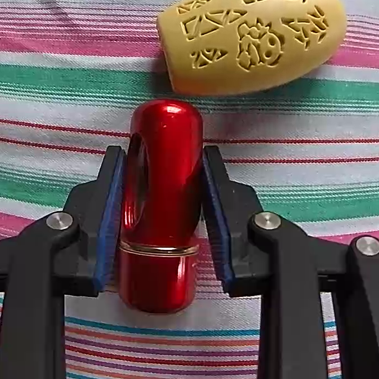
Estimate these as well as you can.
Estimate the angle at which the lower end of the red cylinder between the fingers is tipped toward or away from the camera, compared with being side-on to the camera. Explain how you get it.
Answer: Ends: lower column 154, row 312; upper column 168, row 100
Axis, upper to lower (right, down, forward): (-0.05, 1.00, 0.01)
Result: Away from the camera by 4 degrees
